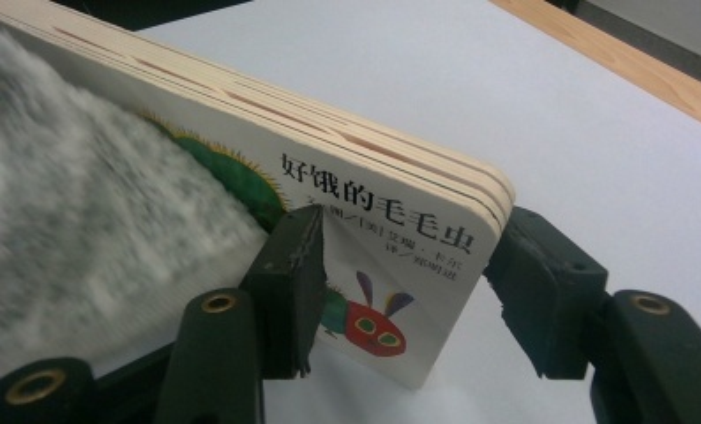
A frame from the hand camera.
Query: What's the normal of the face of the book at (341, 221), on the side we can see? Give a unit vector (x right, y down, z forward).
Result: [-0.47, 0.62, -0.62]
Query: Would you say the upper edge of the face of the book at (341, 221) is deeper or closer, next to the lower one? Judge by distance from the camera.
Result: Closer.
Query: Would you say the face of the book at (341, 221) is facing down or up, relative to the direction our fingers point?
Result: Down.
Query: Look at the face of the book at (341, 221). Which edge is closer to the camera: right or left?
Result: The right edge.
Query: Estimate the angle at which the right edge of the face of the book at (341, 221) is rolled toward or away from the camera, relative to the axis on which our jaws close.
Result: Toward the camera by 26 deg.
